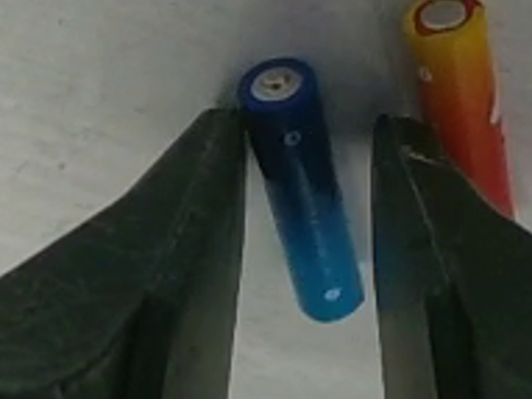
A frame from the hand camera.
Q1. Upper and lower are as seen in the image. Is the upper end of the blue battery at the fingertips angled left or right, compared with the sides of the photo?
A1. Left.

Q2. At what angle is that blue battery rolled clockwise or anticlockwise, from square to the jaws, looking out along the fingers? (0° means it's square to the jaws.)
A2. Anticlockwise by 11°.

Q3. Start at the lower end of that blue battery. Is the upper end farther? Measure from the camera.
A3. Nope.

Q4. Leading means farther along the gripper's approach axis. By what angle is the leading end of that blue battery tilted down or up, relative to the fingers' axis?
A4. Up by 74°.

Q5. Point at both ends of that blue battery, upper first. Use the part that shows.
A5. (269, 60) and (338, 319)

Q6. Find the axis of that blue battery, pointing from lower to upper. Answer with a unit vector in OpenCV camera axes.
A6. [-0.21, -0.71, -0.67]

